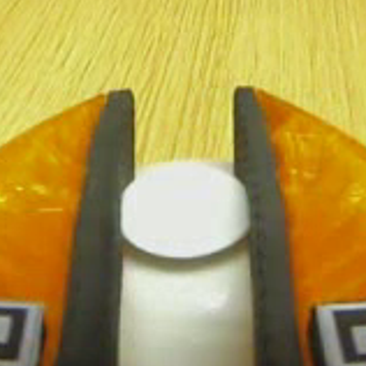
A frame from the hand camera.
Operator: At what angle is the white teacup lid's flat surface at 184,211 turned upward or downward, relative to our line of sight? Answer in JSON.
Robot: {"direction": "up", "degrees": 41}
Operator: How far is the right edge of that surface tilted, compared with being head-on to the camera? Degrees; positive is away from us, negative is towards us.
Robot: 1
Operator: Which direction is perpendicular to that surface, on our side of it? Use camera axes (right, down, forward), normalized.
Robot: [0.01, -0.68, -0.73]
